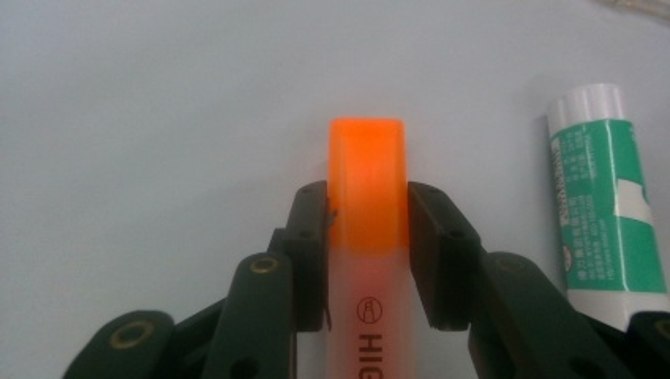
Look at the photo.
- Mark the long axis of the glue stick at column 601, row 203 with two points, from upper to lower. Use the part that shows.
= column 579, row 87 and column 625, row 329
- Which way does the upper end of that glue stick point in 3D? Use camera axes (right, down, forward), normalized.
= x=0.03, y=-0.96, z=0.27
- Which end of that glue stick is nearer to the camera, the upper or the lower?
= lower
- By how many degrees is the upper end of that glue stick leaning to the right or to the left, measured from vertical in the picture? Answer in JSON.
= {"direction": "left", "degrees": 11}
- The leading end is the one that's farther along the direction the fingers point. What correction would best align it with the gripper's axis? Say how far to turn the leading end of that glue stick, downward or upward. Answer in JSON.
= {"turn": "down", "degrees": 57}
